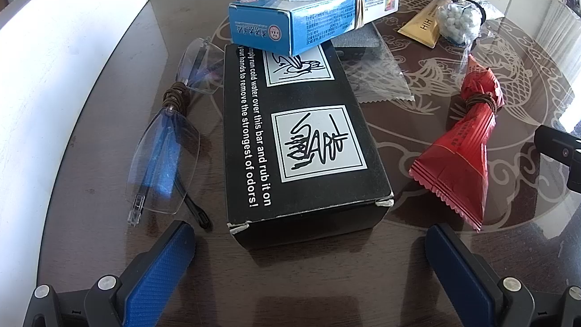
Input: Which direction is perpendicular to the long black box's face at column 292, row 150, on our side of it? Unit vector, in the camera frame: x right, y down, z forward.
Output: (-0.05, -0.50, -0.86)
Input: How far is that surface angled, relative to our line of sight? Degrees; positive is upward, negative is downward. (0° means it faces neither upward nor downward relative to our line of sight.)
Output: 33
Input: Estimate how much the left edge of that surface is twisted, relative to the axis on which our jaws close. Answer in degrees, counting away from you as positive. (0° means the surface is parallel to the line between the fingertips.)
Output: 1
